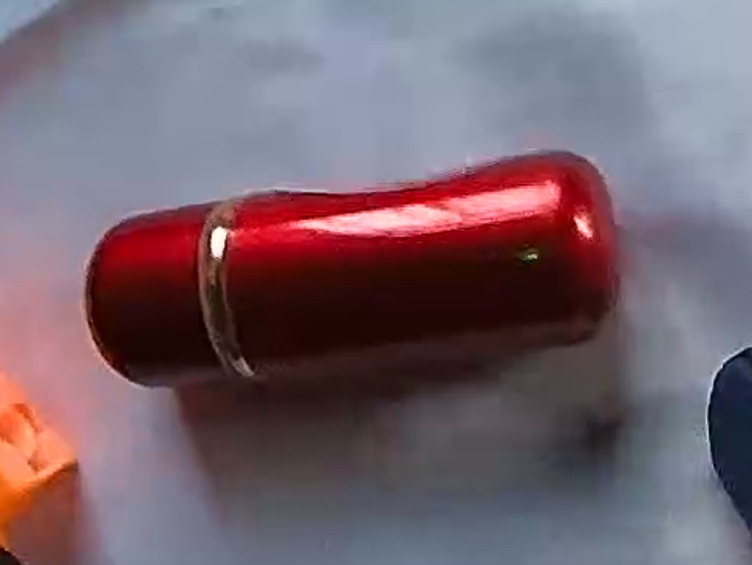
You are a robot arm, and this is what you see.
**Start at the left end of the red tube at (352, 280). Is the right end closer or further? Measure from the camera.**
closer

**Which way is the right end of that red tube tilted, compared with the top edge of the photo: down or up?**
up

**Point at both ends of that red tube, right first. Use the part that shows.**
(615, 236) and (87, 313)

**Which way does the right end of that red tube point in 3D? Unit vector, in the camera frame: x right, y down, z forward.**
(0.96, -0.14, -0.26)

